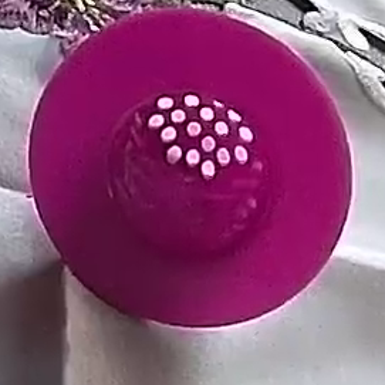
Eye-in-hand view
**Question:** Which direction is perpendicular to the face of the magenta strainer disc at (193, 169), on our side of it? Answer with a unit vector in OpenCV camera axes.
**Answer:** [-0.07, 0.27, -0.96]

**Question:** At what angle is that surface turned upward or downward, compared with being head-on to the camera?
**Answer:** 15 degrees downward.

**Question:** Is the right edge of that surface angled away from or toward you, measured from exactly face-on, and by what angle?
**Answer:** 4 degrees toward me.

